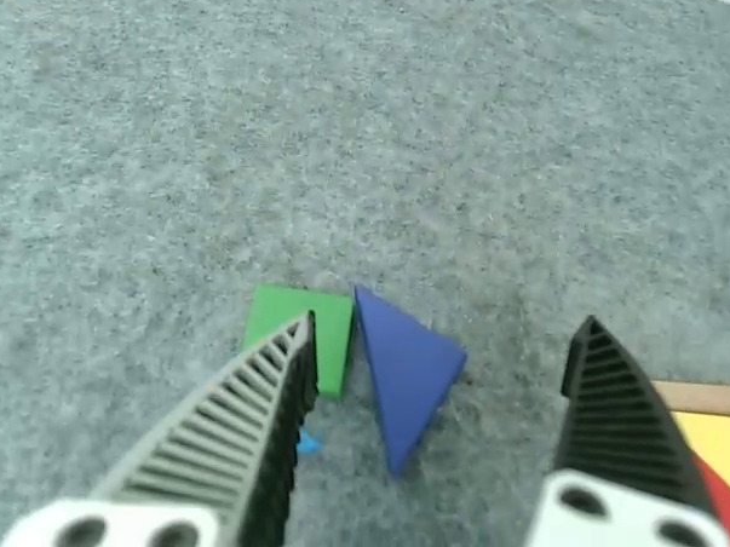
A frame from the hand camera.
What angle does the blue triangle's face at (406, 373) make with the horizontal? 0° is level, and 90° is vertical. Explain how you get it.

Normal (right, down, forward): x=0.09, y=-0.44, z=-0.89
Up: x=0.16, y=-0.49, z=-0.86
Result: 5°

